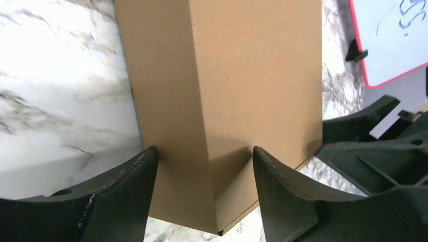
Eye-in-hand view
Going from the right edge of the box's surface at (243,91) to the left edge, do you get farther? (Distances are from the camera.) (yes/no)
No.
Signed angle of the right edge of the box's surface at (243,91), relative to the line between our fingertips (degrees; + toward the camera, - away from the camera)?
-45
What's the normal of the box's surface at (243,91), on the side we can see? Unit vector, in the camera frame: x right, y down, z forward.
[0.71, 0.07, -0.70]
